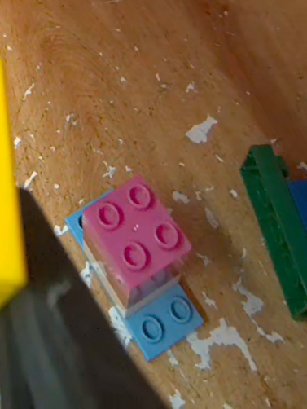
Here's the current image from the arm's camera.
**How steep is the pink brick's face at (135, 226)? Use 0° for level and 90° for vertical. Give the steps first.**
Normal (right, down, forward): x=0.11, y=-0.30, z=-0.95
Up: x=0.11, y=-0.31, z=-0.94
Result: 1°

